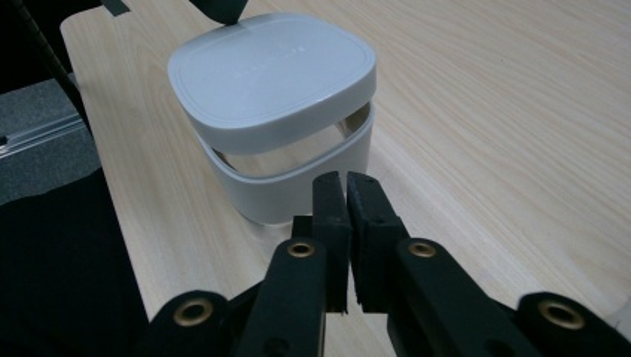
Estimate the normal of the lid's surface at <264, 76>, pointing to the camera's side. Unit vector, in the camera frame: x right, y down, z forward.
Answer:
[-0.13, -0.65, -0.75]
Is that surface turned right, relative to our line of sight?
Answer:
No
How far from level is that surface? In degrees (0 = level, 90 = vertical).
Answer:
9°
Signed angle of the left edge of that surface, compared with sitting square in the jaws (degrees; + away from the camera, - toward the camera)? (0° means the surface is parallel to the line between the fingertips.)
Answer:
8
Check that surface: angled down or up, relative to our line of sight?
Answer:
Up
